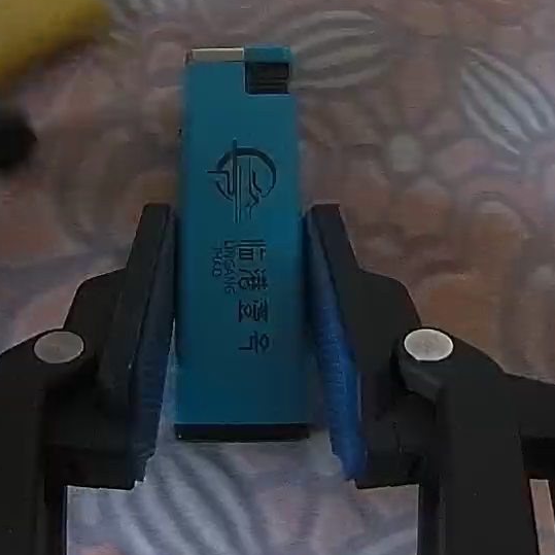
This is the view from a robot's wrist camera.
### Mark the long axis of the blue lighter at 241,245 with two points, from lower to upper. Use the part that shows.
248,441 and 234,46

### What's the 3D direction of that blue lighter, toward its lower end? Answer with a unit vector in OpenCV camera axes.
[0.06, 0.96, -0.27]

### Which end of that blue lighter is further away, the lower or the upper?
upper

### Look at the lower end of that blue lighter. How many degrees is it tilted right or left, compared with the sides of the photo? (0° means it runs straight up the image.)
2° right

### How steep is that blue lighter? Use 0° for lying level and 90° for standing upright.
0°

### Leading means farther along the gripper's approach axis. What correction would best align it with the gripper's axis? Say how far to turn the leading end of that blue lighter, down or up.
turn it 40° down

